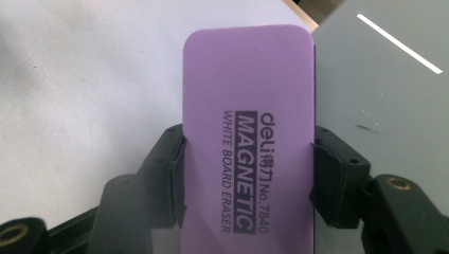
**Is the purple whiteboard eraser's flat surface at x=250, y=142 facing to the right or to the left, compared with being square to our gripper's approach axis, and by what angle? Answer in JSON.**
{"direction": "left", "degrees": 8}

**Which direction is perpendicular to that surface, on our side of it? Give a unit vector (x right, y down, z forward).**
[-0.12, -0.04, -0.99]

